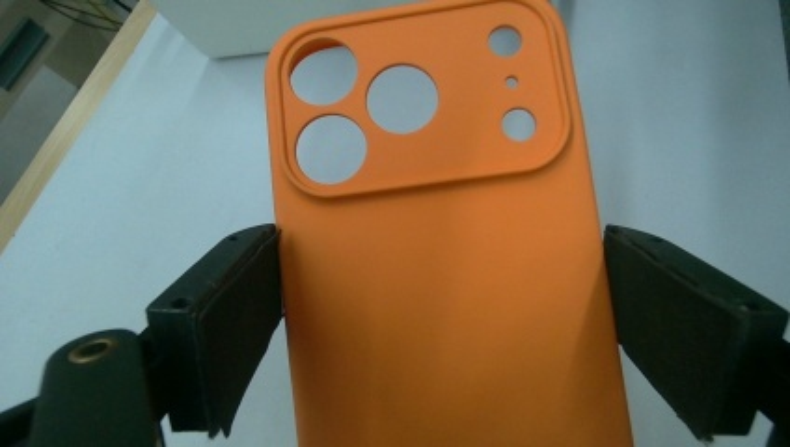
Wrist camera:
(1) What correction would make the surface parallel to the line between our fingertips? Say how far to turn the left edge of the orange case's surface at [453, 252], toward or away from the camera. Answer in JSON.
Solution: {"turn": "toward", "degrees": 4}
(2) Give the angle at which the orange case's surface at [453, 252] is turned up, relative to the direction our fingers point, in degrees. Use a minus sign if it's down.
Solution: 21
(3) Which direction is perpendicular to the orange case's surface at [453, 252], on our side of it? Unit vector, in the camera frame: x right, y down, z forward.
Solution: x=-0.07, y=-0.06, z=-1.00
